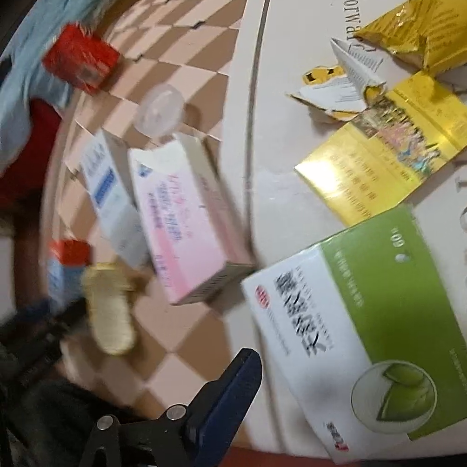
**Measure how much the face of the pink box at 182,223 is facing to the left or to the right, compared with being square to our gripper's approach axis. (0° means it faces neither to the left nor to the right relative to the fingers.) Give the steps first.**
Normal (right, down, forward): [-0.46, -0.14, -0.88]
Fingers: [0.45, -0.13, 0.89]
Result: 0°

